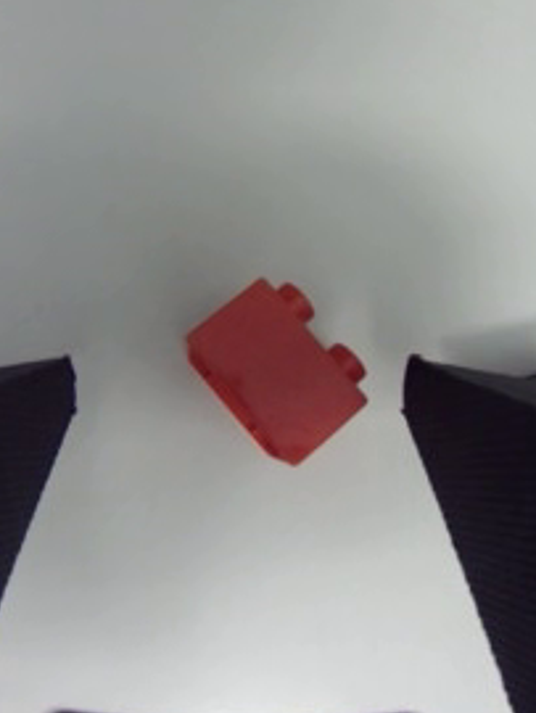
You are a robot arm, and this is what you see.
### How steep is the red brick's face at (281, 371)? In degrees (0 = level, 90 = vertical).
2 degrees.

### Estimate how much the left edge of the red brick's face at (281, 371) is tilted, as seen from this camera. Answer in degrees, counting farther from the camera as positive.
-7

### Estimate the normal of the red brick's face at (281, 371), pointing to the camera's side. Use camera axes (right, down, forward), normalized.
(0.10, -0.13, -0.99)

